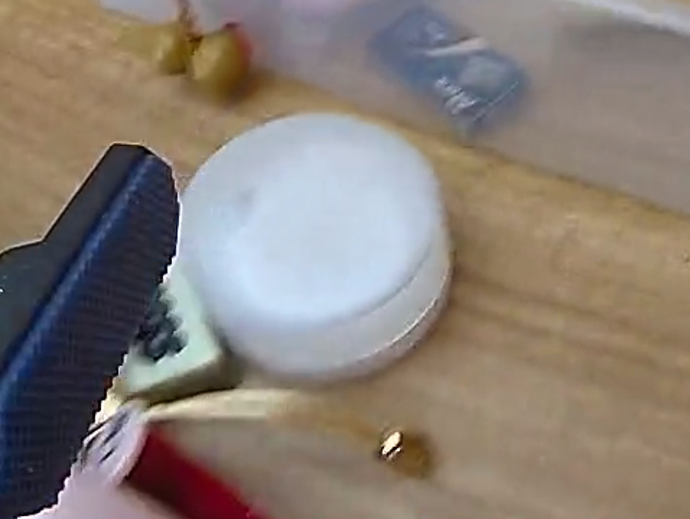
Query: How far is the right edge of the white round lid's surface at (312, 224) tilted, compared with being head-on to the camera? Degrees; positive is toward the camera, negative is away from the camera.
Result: 14
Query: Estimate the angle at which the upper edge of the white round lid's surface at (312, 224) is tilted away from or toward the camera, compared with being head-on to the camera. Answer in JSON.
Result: {"direction": "away", "degrees": 33}
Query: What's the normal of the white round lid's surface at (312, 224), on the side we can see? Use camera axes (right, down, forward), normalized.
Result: x=-0.19, y=-0.49, z=-0.85
